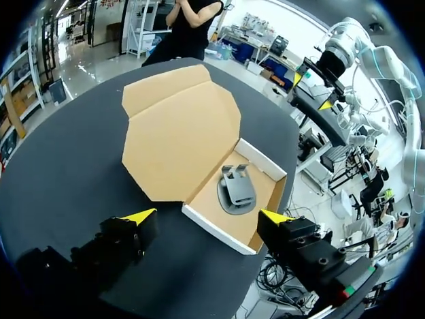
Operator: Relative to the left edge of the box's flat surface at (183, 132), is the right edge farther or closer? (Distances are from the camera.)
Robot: farther
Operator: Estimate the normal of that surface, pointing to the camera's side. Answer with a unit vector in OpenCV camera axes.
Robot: x=0.73, y=-0.06, z=-0.68
